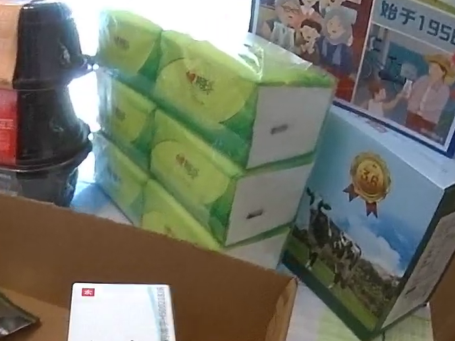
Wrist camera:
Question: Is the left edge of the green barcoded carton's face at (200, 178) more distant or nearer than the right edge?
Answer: more distant

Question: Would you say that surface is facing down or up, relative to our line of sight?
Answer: down

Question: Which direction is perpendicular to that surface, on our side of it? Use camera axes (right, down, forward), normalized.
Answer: (-0.77, 0.19, -0.61)

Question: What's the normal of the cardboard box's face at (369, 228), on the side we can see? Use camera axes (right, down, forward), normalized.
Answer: (-0.77, 0.22, -0.60)

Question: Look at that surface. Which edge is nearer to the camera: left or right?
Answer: right

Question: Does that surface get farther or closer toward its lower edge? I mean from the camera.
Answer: farther

